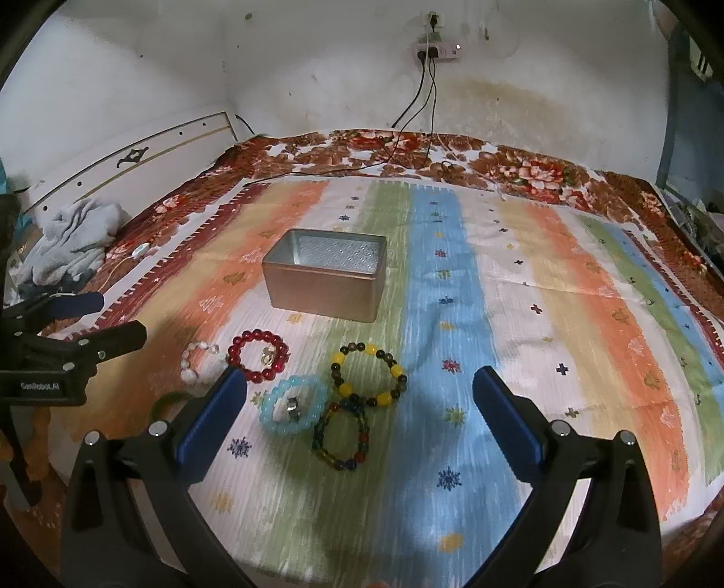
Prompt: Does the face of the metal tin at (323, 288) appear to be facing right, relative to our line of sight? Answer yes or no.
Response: No

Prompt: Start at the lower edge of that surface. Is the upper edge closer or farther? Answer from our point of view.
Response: Closer

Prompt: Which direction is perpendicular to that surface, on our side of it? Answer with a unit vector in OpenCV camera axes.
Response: (-0.21, 0.61, -0.76)

